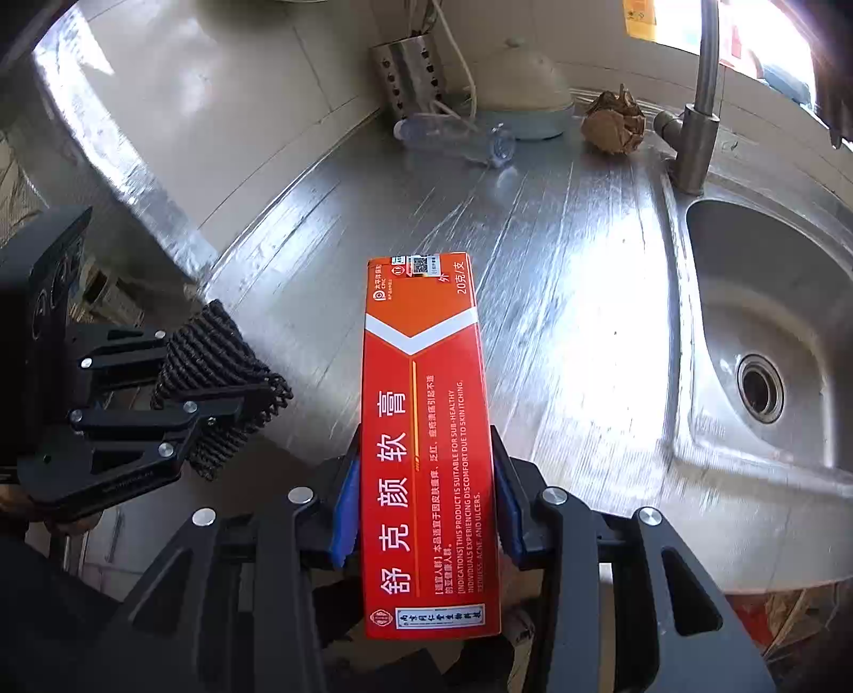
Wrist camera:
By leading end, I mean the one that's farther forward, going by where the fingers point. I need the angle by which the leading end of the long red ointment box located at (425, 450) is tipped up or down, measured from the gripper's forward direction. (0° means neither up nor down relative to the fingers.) up by 50°
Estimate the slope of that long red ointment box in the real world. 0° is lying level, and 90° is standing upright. 5°
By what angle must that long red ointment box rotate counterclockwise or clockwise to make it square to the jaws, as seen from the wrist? turn it clockwise by 4°
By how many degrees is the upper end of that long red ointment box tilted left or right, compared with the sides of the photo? left by 3°
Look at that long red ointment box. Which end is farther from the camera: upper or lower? the upper end
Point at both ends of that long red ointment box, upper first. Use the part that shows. (414, 254) and (437, 642)
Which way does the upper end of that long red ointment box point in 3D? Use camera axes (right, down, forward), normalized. (-0.06, -0.90, 0.44)
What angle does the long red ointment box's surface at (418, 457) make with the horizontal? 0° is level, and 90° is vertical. 13°
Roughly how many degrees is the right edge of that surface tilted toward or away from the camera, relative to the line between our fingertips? toward the camera by 1°
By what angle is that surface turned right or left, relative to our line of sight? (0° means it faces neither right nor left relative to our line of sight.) left by 2°
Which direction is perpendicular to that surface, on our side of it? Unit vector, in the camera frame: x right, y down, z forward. (-0.01, -0.44, -0.90)
